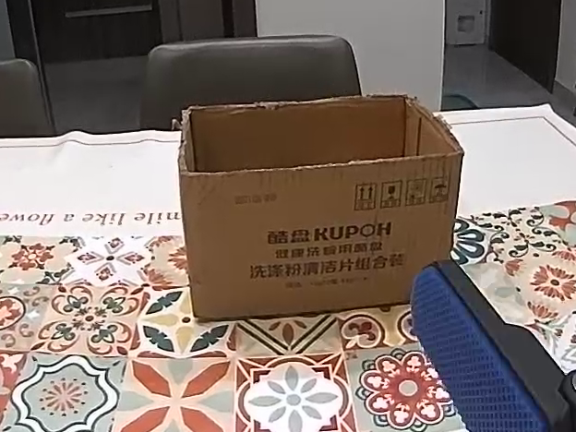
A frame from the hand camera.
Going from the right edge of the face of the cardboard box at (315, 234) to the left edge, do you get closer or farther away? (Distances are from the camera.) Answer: closer
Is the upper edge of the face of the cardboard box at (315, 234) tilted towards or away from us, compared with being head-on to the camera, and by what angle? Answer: 34° towards
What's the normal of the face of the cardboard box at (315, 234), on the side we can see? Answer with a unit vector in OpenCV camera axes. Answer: x=0.10, y=0.53, z=-0.84
